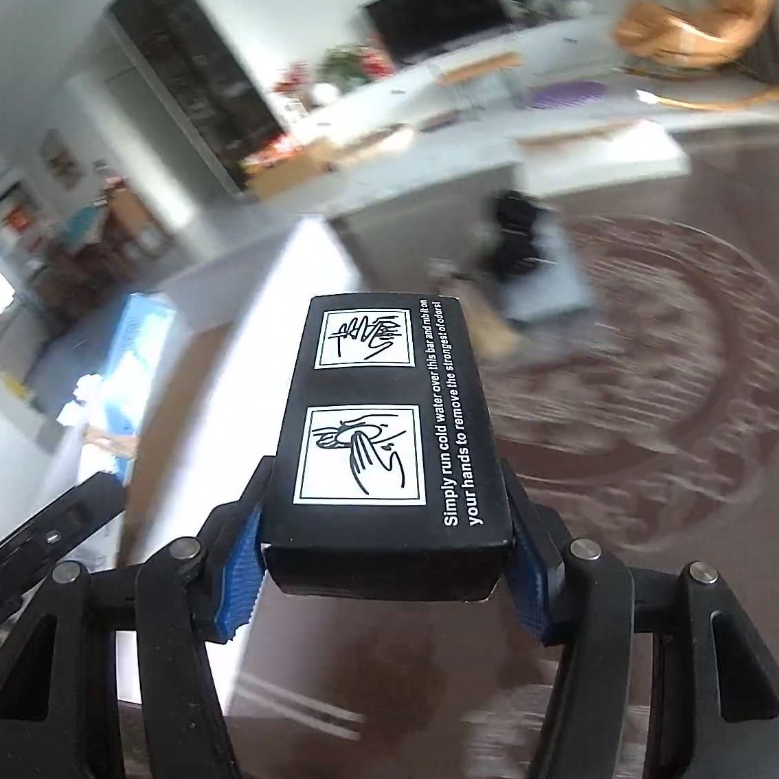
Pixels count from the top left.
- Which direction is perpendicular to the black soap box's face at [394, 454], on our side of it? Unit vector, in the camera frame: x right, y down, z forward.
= [-0.05, -0.72, -0.69]
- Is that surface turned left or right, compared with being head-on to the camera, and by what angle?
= 3° left.
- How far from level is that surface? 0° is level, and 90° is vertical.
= 24°.
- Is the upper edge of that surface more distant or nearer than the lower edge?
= More distant.
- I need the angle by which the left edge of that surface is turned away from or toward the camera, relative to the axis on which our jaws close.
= 4° away from the camera.
